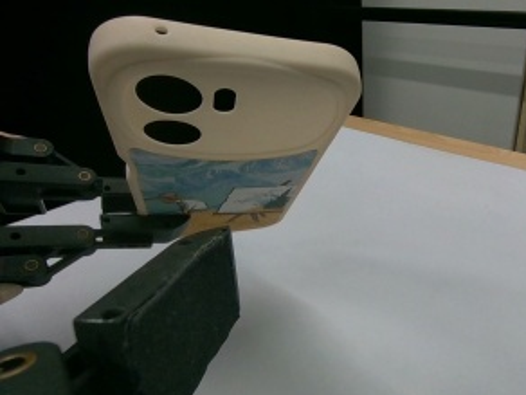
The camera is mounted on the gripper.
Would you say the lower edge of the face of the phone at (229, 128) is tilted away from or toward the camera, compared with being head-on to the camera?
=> Away from the camera.
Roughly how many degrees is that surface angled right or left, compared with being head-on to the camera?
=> Right by 6 degrees.
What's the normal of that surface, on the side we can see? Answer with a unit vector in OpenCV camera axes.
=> [0.11, 0.91, -0.41]
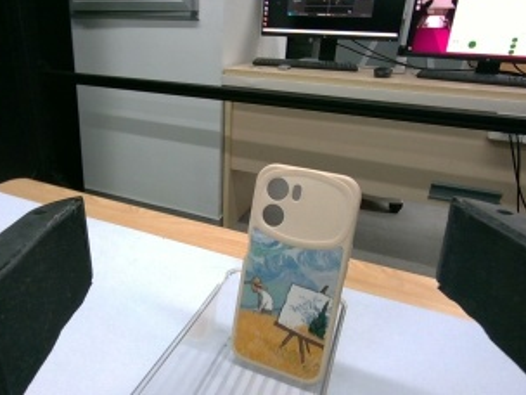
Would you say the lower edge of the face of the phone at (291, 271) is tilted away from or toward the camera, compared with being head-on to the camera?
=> Away from the camera.
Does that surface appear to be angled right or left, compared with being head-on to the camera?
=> Left.
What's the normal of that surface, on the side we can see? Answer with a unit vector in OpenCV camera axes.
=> [-0.32, 0.09, -0.94]
